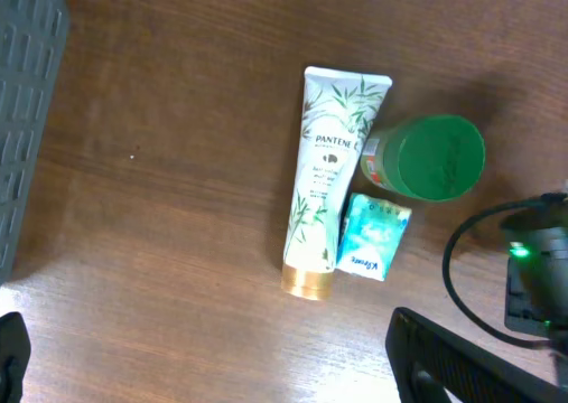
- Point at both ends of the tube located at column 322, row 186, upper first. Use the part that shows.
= column 347, row 70 and column 298, row 296
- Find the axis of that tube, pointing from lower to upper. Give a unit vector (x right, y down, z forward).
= x=0.20, y=-0.98, z=-0.01
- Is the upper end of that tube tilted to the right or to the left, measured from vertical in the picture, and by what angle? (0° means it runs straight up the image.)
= 12° right
